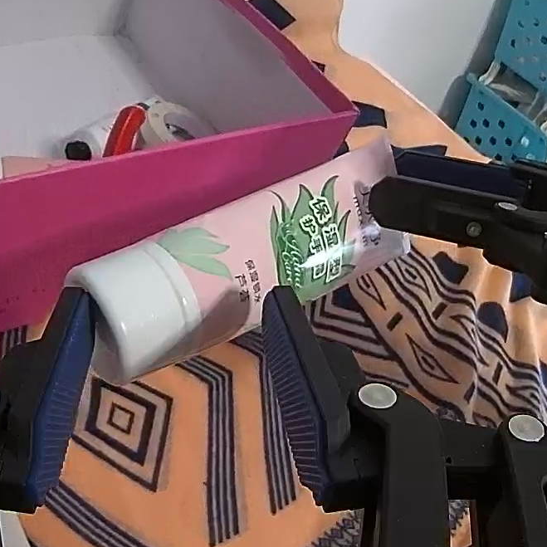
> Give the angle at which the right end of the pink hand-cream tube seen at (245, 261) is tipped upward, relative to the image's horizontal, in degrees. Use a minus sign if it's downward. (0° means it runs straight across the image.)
26
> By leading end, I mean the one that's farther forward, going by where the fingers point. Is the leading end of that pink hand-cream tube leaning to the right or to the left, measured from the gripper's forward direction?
Right.
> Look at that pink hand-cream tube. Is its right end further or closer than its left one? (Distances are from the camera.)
Further.
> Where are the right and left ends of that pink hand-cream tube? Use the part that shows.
(407, 175) and (78, 338)
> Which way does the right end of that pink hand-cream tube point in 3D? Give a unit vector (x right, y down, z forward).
x=0.66, y=-0.36, z=0.66
